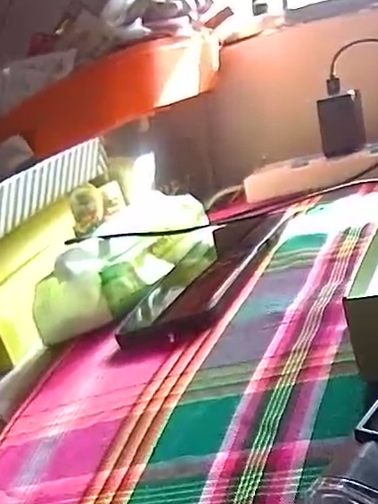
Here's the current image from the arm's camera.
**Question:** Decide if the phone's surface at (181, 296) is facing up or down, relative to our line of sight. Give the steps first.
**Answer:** Normal (right, down, forward): (-0.30, -0.93, -0.21)
Result: up

